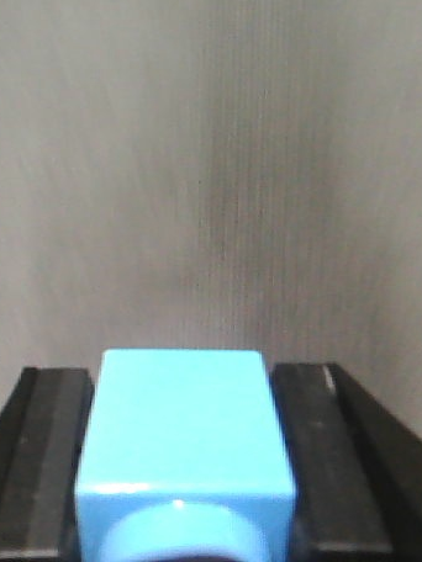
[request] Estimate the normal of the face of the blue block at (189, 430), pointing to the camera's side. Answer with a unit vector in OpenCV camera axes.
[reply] x=0.07, y=-0.88, z=-0.48
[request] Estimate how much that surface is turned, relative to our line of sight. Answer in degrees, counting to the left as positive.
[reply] -5
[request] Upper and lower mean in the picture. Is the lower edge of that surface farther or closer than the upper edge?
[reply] closer
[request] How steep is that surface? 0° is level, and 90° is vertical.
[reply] 61°
